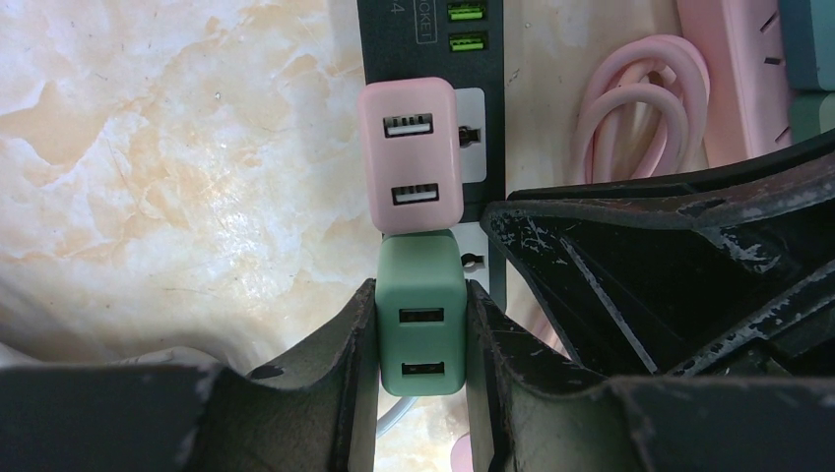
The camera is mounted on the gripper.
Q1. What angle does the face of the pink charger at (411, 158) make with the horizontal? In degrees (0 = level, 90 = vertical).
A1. 1°.

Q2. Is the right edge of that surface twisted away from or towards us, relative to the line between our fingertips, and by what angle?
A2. Away by 4°.

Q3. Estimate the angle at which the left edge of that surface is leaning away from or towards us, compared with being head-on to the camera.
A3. Towards by 2°.

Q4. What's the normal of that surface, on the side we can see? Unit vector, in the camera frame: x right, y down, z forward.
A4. x=0.05, y=0.31, z=-0.95

